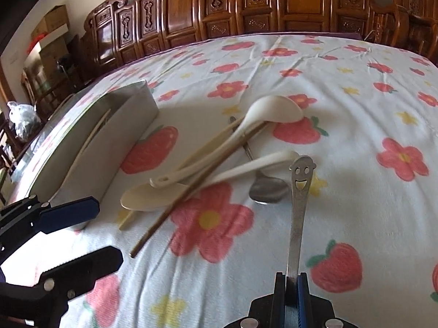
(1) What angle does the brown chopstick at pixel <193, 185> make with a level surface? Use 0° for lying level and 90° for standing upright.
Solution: 0°
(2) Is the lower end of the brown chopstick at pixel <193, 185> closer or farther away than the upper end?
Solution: closer
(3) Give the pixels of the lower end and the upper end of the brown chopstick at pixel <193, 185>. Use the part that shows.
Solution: <130, 257> and <266, 121>
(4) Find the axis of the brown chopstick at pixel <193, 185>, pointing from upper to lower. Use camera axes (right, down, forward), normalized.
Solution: x=-0.68, y=0.63, z=-0.38
